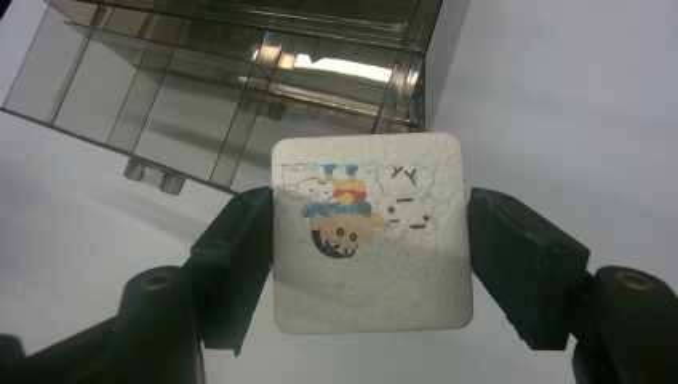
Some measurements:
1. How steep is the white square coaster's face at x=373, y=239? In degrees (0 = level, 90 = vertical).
16°.
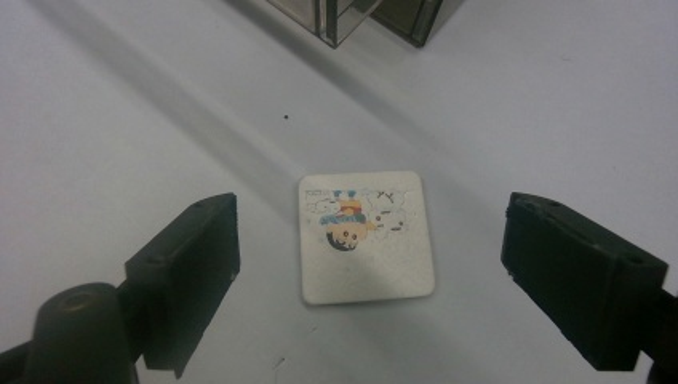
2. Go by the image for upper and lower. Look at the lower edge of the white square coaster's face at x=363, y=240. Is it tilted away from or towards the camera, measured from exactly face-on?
Towards.
